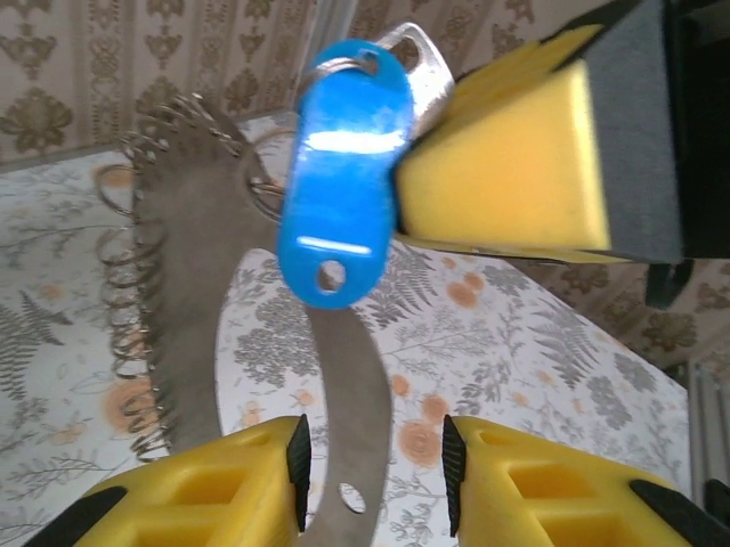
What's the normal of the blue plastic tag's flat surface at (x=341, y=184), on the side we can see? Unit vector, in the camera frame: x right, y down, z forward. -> x=0.33, y=0.14, z=-0.93
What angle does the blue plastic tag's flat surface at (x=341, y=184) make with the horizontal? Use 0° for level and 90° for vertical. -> 52 degrees.
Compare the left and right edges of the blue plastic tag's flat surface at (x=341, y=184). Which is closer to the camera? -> The left edge.
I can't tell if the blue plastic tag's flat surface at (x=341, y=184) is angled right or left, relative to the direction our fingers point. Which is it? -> Right.
